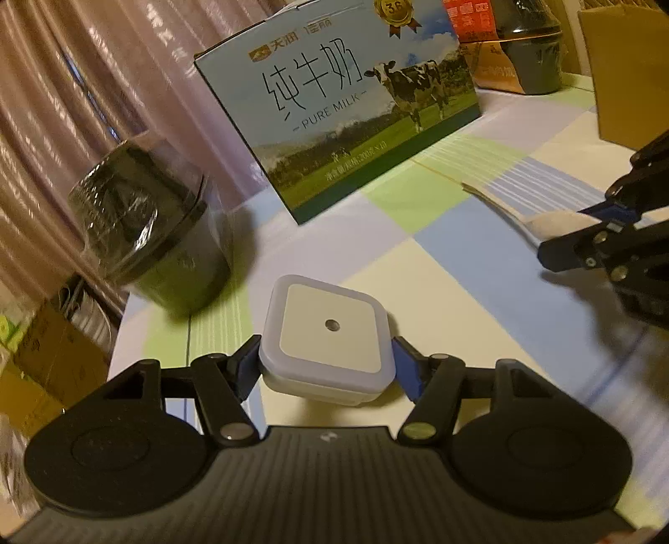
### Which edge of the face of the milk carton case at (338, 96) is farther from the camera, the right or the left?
Right

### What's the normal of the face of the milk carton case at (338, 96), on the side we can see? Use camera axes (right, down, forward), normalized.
[0.36, 0.48, -0.80]

